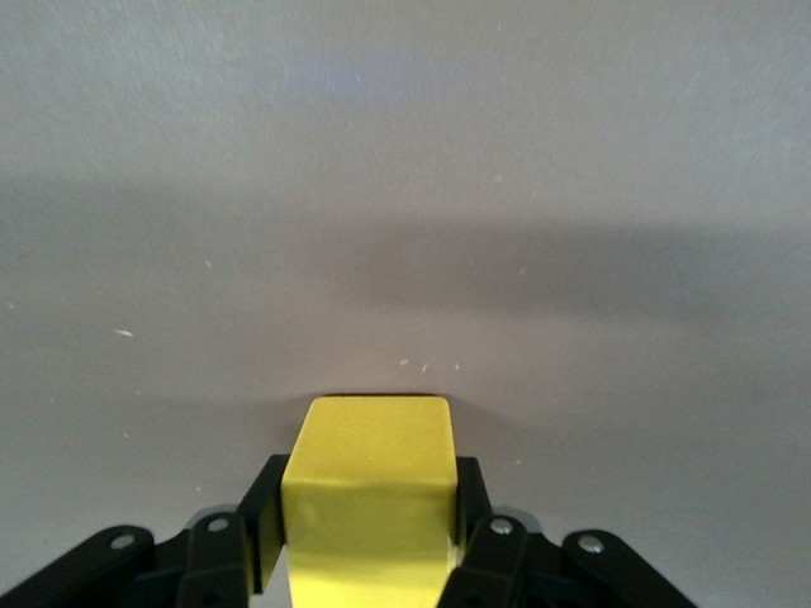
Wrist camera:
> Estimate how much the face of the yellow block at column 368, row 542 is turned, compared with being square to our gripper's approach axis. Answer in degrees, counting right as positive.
-2
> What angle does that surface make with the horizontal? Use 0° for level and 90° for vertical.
3 deg.
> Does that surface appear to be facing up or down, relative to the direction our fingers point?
Down.
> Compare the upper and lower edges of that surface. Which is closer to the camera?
The upper edge.
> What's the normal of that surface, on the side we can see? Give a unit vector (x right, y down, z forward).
[-0.03, 0.25, -0.97]
